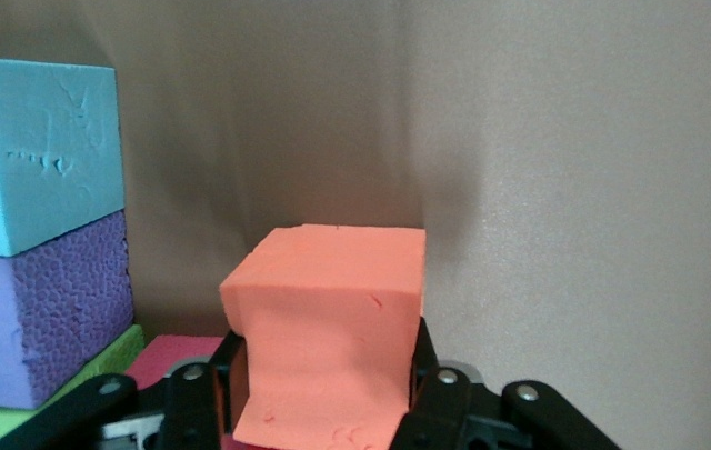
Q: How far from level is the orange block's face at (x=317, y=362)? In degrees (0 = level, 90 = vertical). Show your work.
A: Normal (right, down, forward): [-0.14, 0.30, -0.94]
Up: [-0.13, 0.31, -0.94]
Result: 1°
